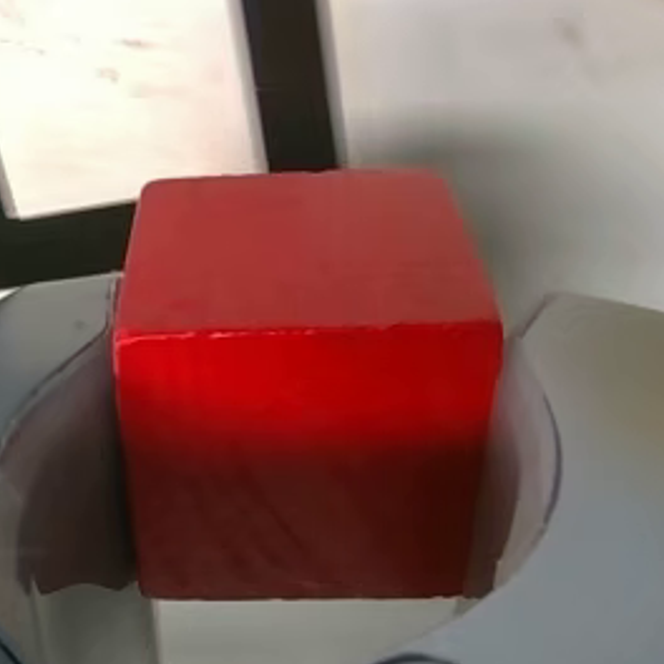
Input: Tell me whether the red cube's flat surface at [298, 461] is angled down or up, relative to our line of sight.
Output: down
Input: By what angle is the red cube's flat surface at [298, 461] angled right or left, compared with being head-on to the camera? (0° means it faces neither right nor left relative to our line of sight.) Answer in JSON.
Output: {"direction": "right", "degrees": 2}
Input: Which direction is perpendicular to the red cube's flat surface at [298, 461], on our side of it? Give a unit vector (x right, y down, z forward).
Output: (0.07, 0.45, -0.89)
